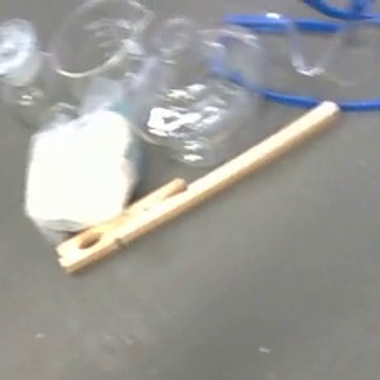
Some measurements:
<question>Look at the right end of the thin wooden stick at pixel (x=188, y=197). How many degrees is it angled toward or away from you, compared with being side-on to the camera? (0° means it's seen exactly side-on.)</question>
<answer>Away by 3°.</answer>
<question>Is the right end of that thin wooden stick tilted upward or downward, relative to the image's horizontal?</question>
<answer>Up.</answer>
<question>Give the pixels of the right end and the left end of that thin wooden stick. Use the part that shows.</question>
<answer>(x=340, y=110) and (x=63, y=270)</answer>
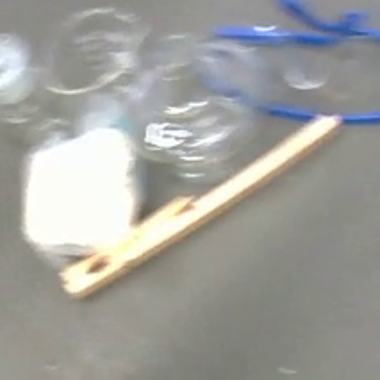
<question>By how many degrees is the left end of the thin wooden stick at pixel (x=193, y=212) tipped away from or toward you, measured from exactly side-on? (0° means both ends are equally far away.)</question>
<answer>Toward by 5°.</answer>
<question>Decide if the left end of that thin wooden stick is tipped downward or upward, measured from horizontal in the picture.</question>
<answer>Down.</answer>
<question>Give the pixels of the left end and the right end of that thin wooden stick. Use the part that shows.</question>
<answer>(x=65, y=290) and (x=341, y=122)</answer>
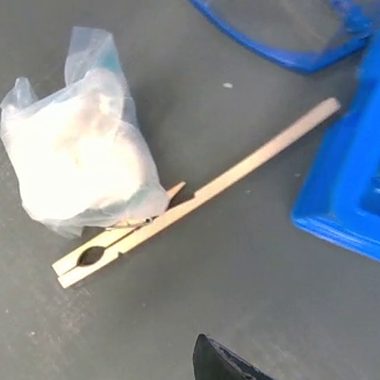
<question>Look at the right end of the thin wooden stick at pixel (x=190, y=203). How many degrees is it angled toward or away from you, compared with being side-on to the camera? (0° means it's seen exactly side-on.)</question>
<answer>Away by 6°.</answer>
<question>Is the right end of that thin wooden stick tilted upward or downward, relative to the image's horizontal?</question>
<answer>Up.</answer>
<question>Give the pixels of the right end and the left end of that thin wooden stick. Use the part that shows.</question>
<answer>(x=340, y=105) and (x=63, y=287)</answer>
